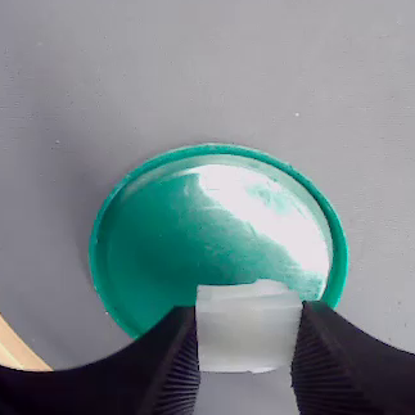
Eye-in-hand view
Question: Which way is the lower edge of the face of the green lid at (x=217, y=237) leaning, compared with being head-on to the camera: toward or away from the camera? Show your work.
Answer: Normal (right, down, forward): [-0.03, 0.15, -0.99]
Result: away

